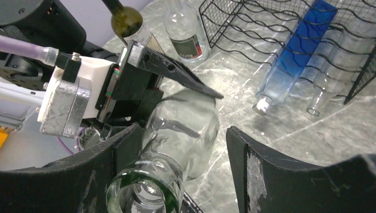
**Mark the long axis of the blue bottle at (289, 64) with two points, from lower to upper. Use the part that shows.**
(258, 113) and (329, 2)

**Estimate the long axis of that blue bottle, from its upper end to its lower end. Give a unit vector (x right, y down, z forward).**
x=-0.58, y=0.80, z=-0.15

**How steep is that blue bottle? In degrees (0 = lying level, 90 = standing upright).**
0°

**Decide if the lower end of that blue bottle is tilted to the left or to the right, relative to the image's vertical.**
left

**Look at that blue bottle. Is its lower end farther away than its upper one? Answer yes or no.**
no

